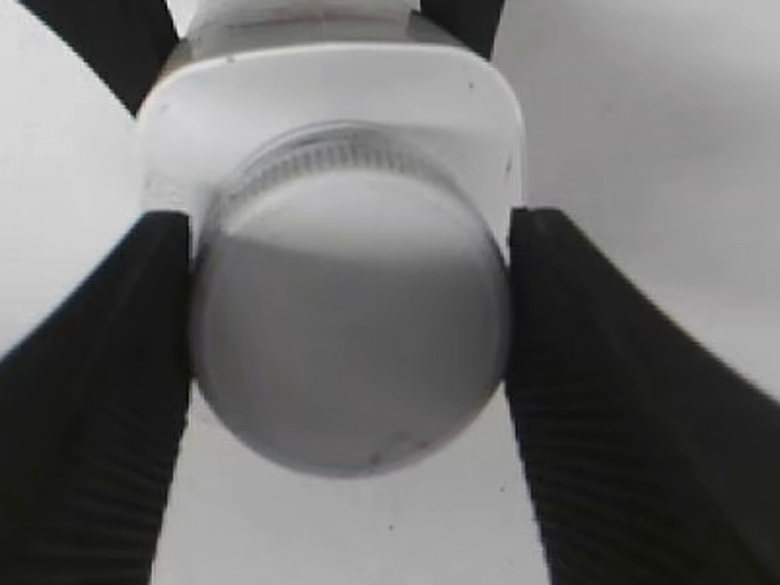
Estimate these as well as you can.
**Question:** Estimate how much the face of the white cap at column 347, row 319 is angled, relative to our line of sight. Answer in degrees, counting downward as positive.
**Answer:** 22

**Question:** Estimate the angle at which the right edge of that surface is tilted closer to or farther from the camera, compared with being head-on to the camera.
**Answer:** 0°

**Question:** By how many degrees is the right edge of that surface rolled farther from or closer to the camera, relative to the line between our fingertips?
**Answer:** 0°

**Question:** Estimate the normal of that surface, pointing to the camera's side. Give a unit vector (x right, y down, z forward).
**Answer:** [0.05, 0.35, -0.93]

